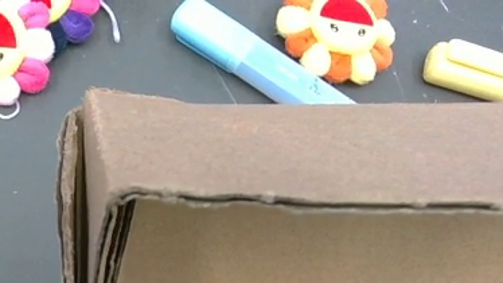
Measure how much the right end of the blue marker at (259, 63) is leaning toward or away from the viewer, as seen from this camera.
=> toward the viewer by 3 degrees
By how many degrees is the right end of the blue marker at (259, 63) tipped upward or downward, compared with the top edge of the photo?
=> downward by 29 degrees
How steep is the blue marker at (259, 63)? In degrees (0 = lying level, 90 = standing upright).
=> 0 degrees
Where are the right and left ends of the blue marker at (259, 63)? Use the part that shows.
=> (347, 111) and (172, 16)
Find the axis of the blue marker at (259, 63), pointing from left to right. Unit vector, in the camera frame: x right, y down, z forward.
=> [0.86, 0.51, 0.00]
